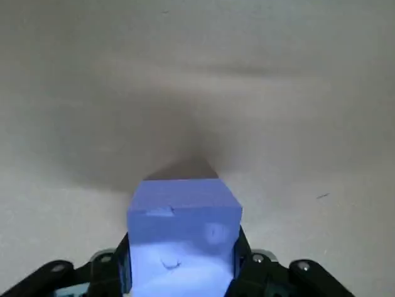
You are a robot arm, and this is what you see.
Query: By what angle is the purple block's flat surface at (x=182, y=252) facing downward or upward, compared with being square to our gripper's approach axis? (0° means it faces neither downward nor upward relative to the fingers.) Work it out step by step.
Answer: Normal (right, down, forward): [0.10, 0.13, -0.99]
Fingers: [0.02, -0.12, 0.99]
Result: 0 degrees
